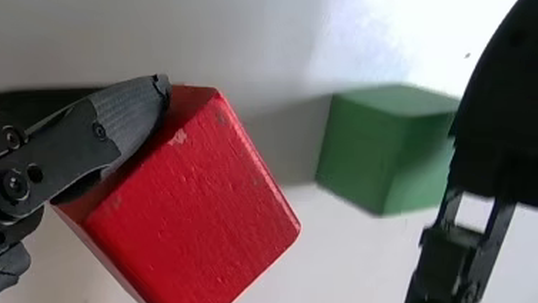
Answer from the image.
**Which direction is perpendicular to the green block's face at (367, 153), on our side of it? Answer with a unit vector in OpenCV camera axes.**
x=-0.79, y=0.08, z=-0.60

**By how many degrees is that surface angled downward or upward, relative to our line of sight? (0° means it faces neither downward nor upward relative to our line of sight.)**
6° down.

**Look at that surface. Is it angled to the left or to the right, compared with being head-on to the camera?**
Left.

